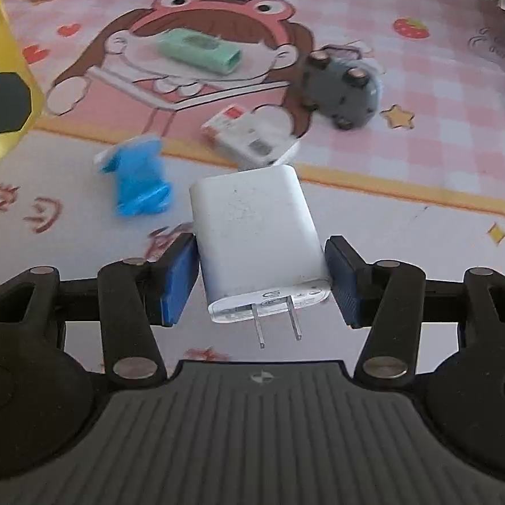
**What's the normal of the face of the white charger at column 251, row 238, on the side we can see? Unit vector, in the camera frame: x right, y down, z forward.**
x=-0.05, y=-0.40, z=-0.91

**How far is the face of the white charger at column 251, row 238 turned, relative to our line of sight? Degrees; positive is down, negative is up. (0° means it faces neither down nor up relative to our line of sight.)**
-26

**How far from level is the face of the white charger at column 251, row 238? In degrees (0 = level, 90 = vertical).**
6°

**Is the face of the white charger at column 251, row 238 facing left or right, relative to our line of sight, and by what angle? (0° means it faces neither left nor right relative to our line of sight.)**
Left by 3°

